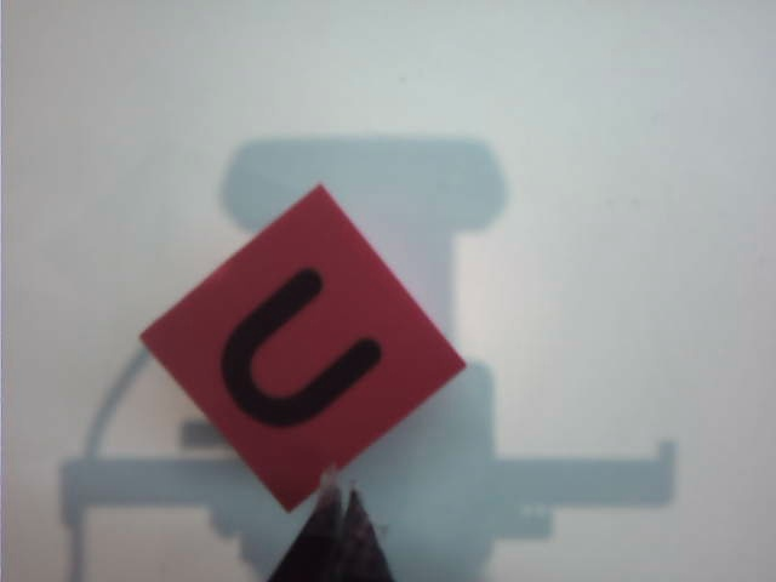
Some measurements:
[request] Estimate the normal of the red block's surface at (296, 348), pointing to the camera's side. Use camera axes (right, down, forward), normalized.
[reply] [0.01, 0.03, -1.00]
